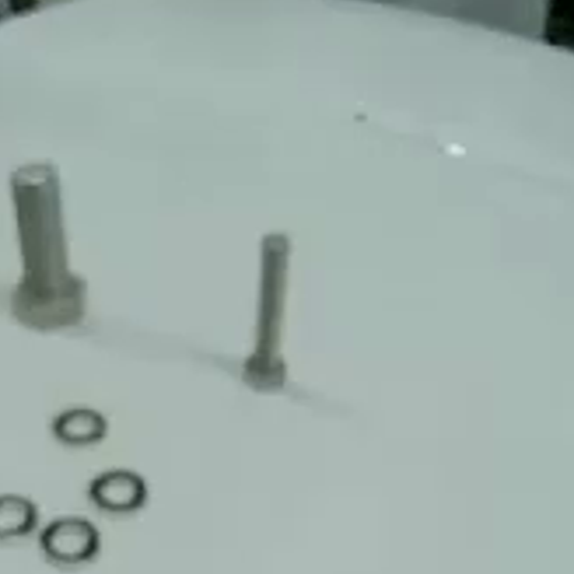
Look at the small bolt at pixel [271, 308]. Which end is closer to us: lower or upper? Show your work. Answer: Ends: lower [265, 384]; upper [275, 232]
Axis, upper to lower (right, down, forward): (-0.08, 0.86, 0.50)
Result: upper
